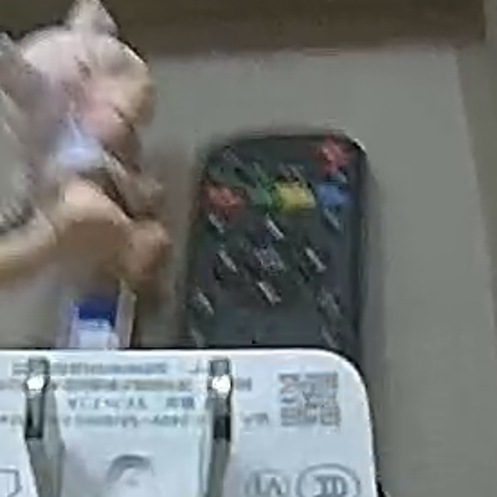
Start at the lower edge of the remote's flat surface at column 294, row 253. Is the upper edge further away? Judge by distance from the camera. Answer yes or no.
yes
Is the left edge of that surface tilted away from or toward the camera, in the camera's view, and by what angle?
4° away from the camera
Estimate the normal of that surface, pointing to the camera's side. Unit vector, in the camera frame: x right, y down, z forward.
x=-0.07, y=-0.72, z=-0.69
